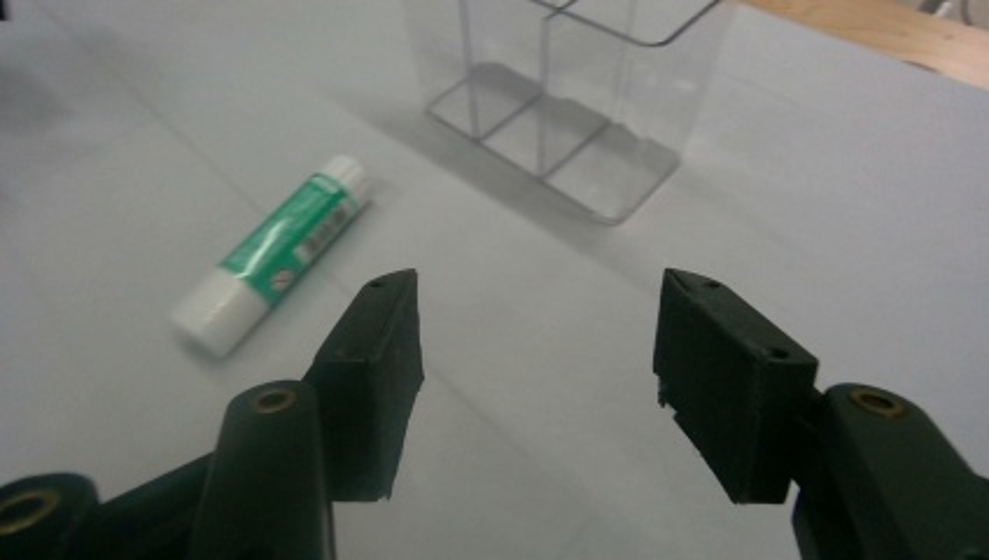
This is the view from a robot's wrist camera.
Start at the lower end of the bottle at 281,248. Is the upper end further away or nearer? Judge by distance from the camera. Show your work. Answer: Ends: upper 362,166; lower 192,338
Axis, lower to upper (right, down, forward): [0.51, -0.73, 0.44]
Result: further away
